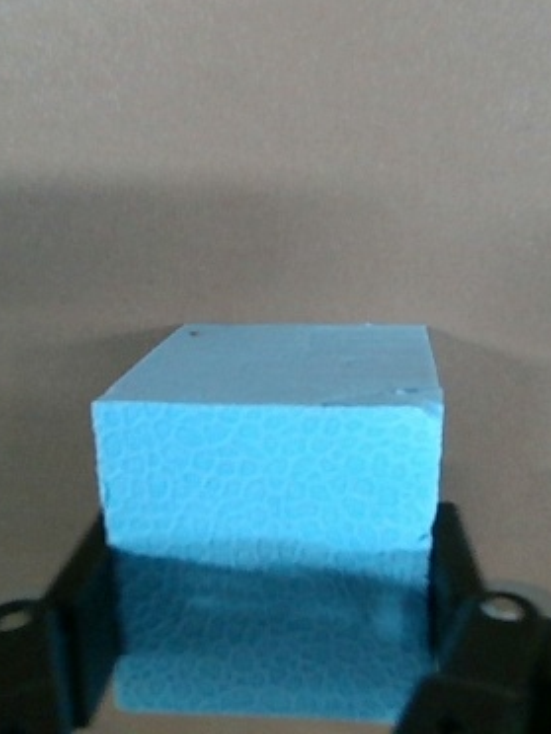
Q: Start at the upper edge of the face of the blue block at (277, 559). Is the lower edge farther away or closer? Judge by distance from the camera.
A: Farther away.
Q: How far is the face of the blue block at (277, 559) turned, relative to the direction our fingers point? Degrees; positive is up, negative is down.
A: -6
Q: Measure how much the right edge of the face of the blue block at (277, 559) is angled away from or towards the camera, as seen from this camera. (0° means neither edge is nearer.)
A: 8 degrees towards.
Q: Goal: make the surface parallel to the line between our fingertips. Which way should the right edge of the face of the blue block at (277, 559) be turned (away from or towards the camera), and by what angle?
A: Turn it 4 degrees away from the camera.
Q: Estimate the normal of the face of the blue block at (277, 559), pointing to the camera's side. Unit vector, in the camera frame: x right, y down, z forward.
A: (-0.12, 0.34, -0.93)
